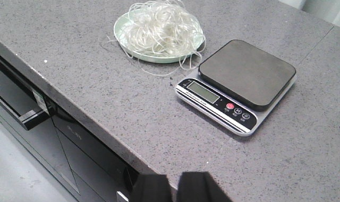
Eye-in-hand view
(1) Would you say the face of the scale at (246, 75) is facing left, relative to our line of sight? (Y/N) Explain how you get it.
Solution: Normal (right, down, forward): (0.10, -0.68, -0.73)
Result: N
